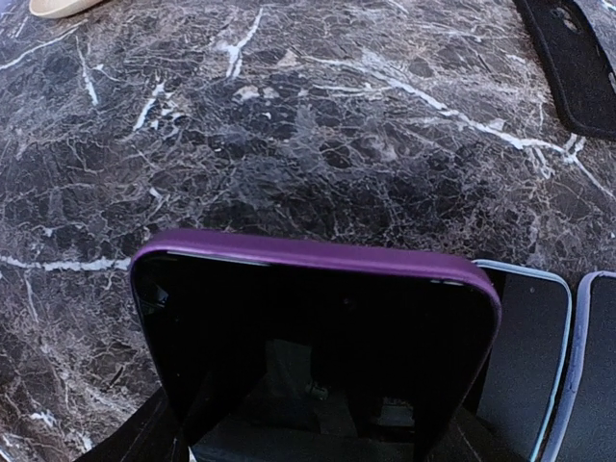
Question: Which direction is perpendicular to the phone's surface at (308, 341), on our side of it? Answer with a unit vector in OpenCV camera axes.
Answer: x=-0.09, y=0.41, z=-0.91

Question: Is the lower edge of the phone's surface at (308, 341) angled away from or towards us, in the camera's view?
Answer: away from us

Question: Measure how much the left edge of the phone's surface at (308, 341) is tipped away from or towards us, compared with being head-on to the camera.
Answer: 7 degrees away from us

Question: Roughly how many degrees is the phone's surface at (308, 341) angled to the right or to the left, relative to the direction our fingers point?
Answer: 6 degrees to the left

